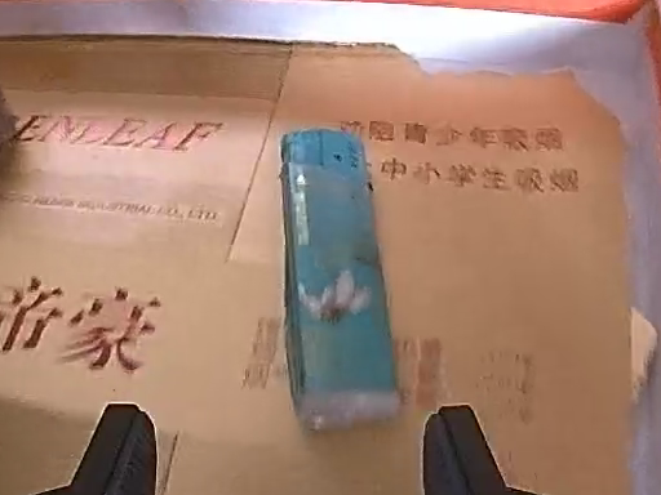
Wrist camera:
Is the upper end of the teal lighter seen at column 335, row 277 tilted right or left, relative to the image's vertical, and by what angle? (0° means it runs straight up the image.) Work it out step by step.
Ends: upper column 319, row 128; lower column 349, row 427
Result: 6 degrees left.
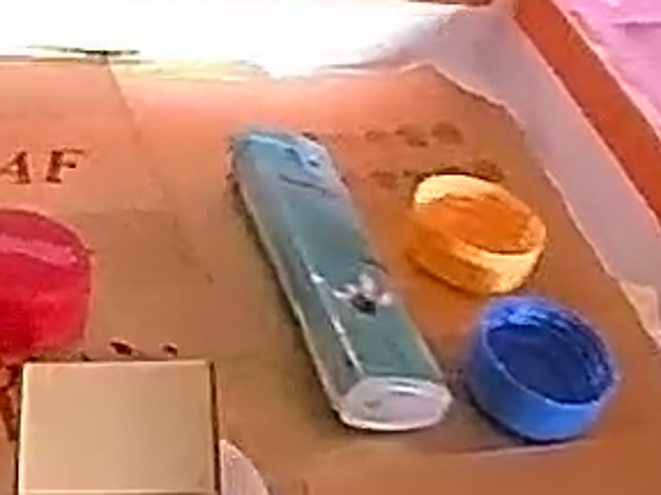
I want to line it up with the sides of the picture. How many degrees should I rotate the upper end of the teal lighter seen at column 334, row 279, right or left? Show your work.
Ends: upper column 259, row 122; lower column 406, row 437
Result: Turn it 25 degrees right.
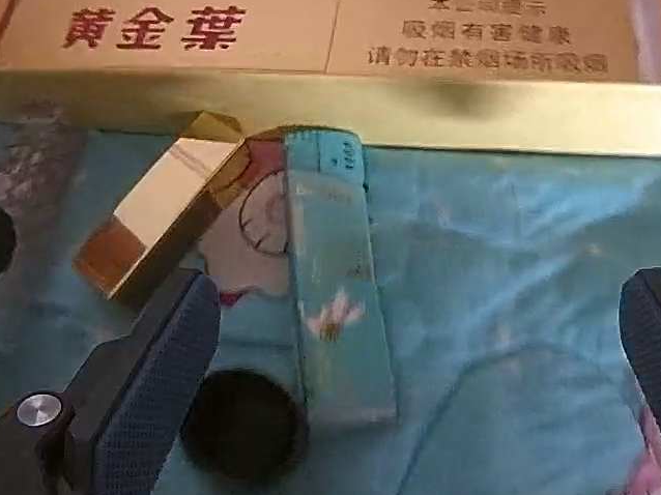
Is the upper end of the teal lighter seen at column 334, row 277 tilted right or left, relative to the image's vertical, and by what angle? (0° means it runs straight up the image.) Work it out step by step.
Ends: upper column 318, row 127; lower column 354, row 426
Result: 7 degrees left.
